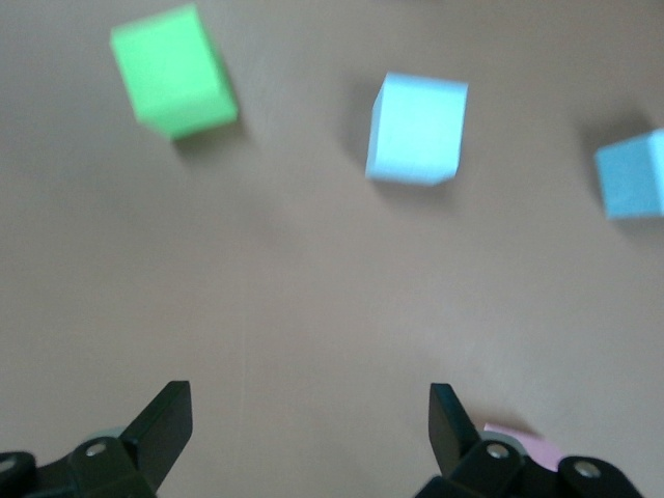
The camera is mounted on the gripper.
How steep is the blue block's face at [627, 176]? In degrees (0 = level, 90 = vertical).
89°

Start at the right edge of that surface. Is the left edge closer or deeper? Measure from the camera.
deeper

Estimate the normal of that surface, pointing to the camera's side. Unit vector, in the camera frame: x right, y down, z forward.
[-0.97, 0.22, -0.03]

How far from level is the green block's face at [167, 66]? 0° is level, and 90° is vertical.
1°

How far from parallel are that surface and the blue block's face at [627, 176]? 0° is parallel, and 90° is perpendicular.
90°

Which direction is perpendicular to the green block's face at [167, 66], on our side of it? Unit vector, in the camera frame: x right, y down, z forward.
[0.04, 0.03, -1.00]

